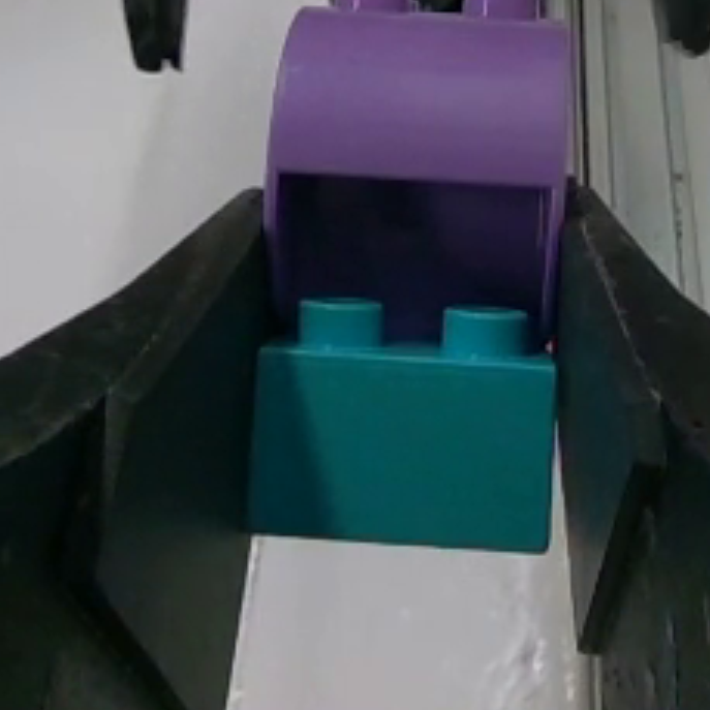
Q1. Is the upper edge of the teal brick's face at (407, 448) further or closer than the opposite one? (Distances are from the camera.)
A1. Closer.

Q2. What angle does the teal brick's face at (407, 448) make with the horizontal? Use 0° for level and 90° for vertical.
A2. 52°.

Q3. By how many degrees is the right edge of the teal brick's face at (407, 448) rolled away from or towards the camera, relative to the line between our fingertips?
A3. Towards by 1°.

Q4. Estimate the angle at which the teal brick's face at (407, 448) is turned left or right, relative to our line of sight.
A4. Left by 4°.

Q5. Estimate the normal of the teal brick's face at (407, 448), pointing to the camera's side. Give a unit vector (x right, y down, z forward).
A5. x=-0.10, y=0.29, z=-0.95

